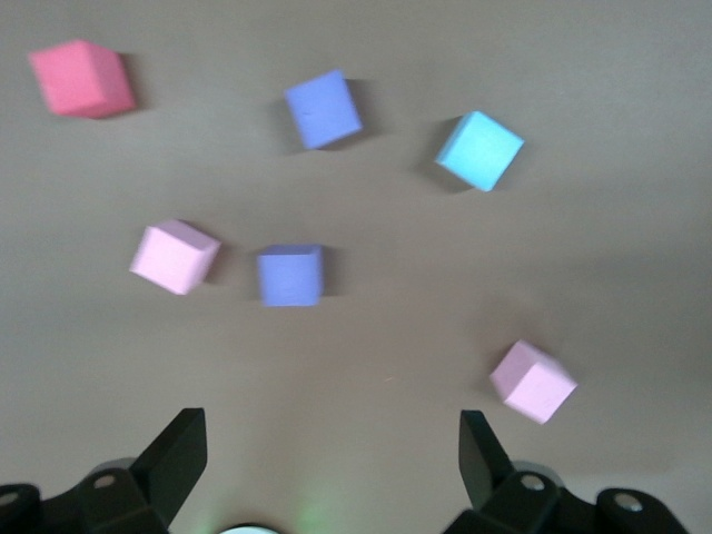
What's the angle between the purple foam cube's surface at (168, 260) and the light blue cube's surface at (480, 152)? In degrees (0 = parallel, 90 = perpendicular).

1°

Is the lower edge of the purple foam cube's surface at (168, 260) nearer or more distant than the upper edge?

more distant

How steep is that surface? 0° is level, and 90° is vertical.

1°

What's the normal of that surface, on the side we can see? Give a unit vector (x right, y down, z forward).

x=-0.04, y=0.27, z=-0.96

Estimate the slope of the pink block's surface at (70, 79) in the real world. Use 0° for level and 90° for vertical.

1°

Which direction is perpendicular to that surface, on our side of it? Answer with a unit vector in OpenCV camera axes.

x=-0.05, y=0.27, z=-0.96

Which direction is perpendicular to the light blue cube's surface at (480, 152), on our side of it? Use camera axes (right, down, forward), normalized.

x=-0.05, y=0.25, z=-0.97

